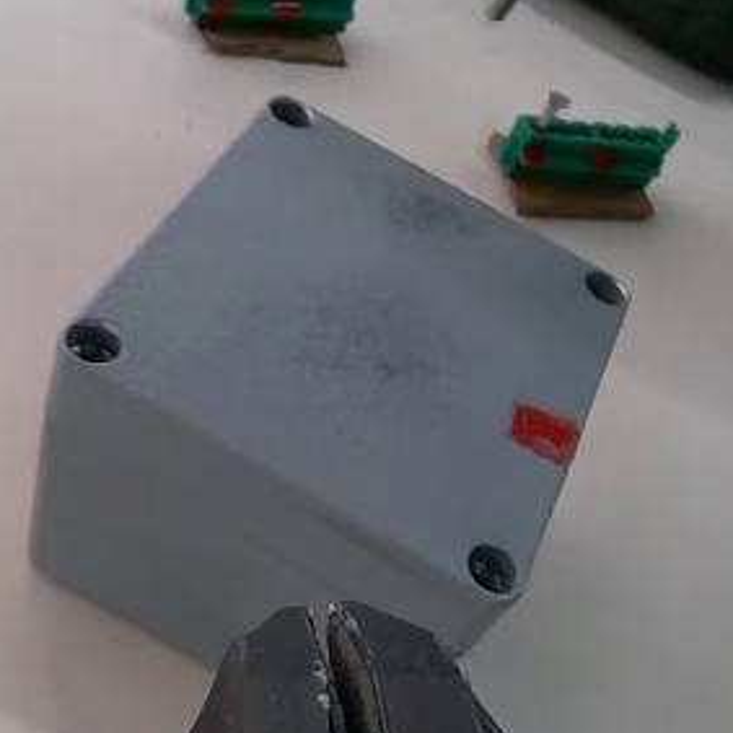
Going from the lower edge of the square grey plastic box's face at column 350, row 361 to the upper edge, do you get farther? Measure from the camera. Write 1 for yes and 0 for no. 1
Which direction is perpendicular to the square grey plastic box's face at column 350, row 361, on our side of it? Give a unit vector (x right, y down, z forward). x=0.36, y=-0.64, z=-0.68
